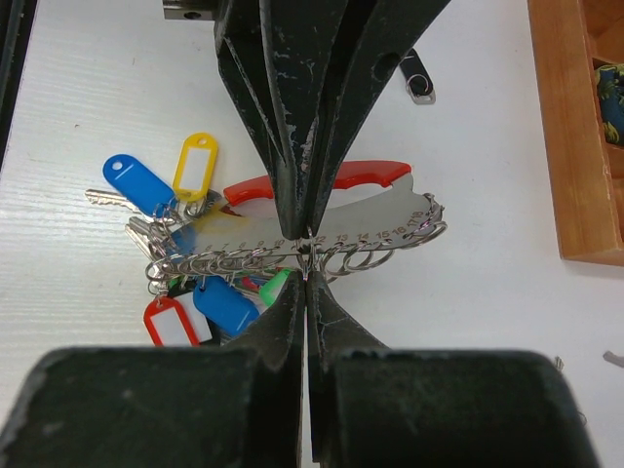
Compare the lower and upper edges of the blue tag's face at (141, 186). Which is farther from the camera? upper
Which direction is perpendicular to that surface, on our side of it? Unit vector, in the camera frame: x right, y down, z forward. x=0.25, y=-0.23, z=-0.94
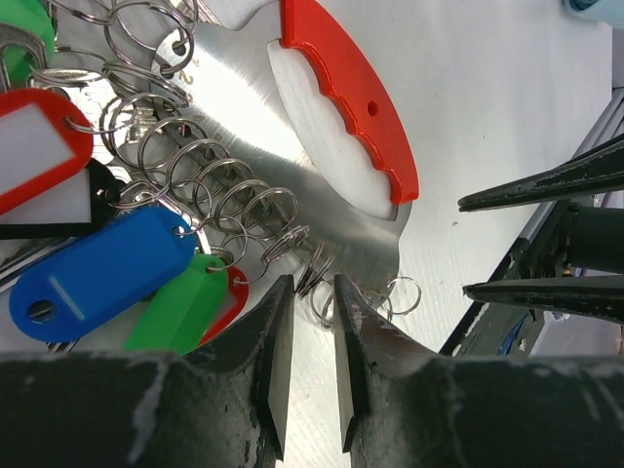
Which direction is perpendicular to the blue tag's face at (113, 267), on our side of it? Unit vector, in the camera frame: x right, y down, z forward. x=0.58, y=0.01, z=-0.82
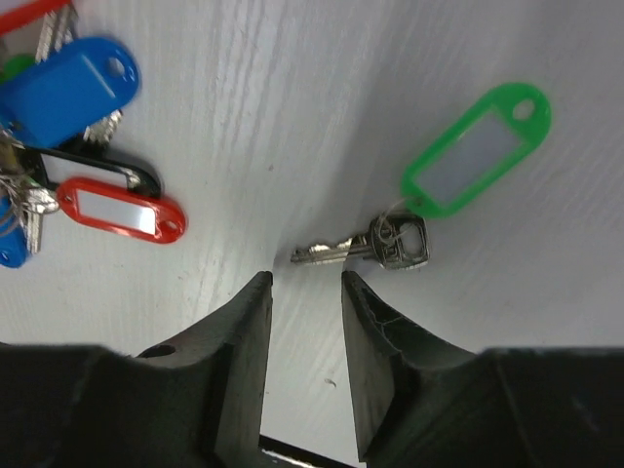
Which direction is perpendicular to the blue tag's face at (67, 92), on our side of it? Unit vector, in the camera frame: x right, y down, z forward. x=0.04, y=0.44, z=-0.90
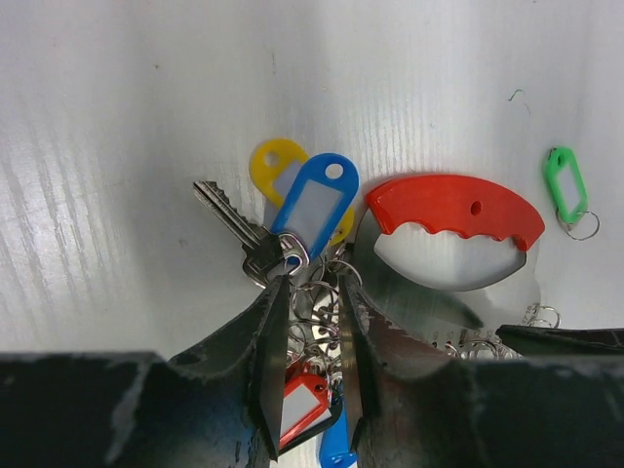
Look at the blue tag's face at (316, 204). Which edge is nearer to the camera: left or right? left
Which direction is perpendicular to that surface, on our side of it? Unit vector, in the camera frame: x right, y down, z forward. x=0.32, y=0.18, z=-0.93
